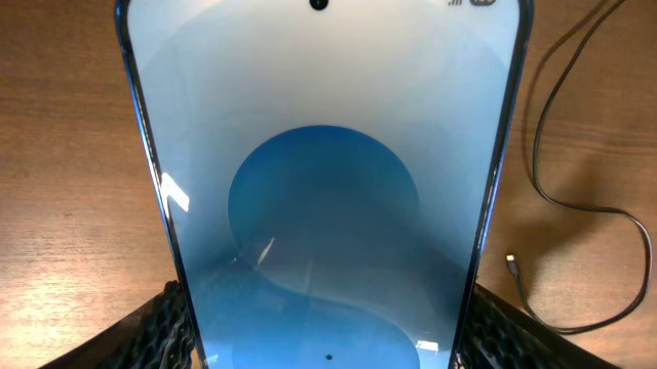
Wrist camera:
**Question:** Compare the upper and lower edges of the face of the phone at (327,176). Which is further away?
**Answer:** the lower edge

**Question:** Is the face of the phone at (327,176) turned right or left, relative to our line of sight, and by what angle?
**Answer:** left by 1 deg

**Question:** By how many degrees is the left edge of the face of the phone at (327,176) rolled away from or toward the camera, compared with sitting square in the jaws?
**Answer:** away from the camera by 1 deg

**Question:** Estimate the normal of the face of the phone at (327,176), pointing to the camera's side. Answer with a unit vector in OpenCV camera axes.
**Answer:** x=-0.02, y=0.38, z=-0.93

